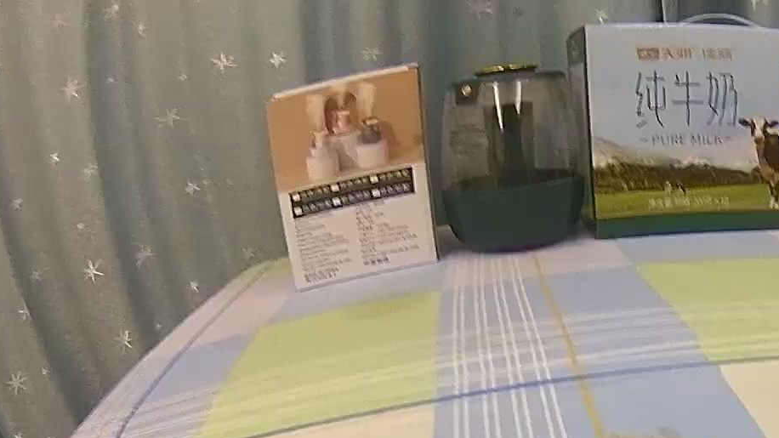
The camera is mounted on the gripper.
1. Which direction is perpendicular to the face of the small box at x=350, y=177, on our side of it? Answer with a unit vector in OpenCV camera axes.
(-0.09, 0.15, -0.98)
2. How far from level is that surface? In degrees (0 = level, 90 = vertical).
87°
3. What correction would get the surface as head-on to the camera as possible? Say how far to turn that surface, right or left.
turn it right by 9°
